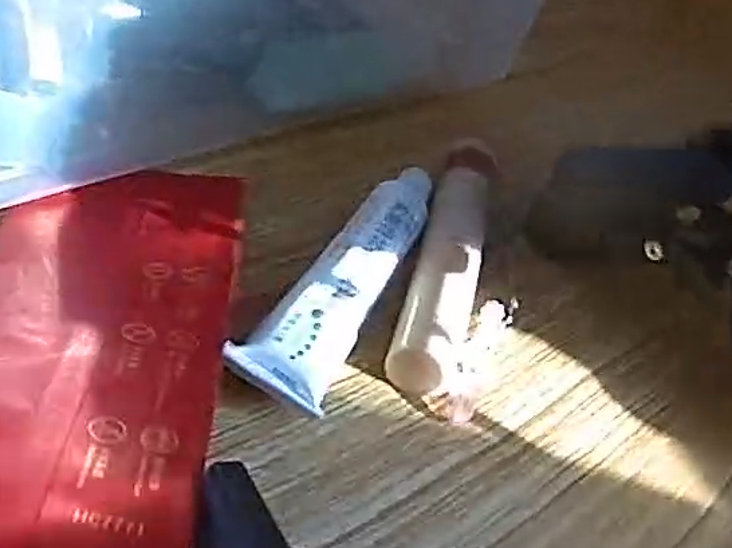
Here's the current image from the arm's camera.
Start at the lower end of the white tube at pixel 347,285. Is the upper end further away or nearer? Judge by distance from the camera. Further away.
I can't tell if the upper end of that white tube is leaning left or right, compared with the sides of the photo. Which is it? Right.
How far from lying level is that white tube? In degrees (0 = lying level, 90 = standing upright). 3 degrees.
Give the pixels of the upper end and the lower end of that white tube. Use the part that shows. 421,170 and 268,397
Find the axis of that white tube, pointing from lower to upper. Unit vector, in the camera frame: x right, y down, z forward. (0.40, -0.58, 0.71)
